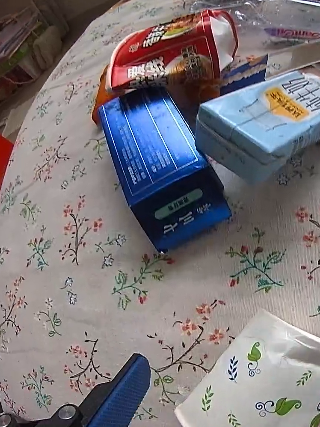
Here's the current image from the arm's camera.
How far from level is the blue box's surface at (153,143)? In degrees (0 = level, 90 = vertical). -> 3 degrees
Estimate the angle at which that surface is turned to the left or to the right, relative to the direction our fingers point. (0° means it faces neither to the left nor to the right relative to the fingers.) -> 1 degree right
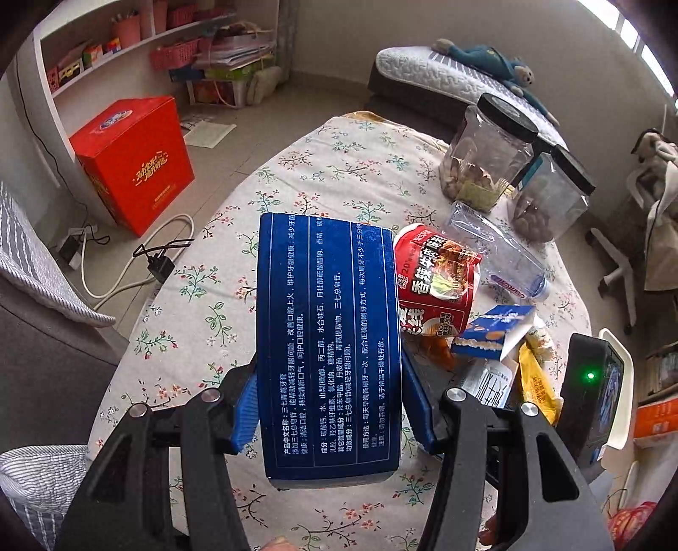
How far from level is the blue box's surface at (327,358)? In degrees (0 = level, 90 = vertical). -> 15 degrees
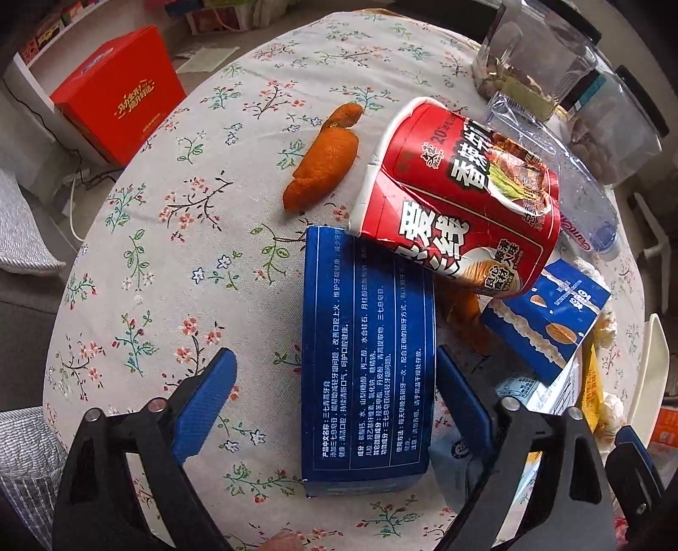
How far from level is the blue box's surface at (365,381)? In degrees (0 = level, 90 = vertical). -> 3 degrees
